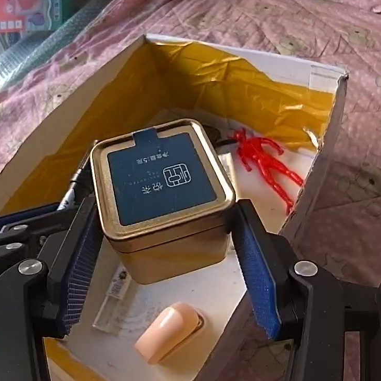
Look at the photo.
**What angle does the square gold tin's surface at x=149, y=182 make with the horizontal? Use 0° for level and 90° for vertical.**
4 degrees

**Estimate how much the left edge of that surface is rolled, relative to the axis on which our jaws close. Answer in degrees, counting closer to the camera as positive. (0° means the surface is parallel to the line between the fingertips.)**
-9

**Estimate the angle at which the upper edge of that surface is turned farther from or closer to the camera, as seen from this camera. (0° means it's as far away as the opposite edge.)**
34 degrees farther from the camera

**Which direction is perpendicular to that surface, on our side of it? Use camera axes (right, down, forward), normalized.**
[-0.08, -0.52, -0.85]

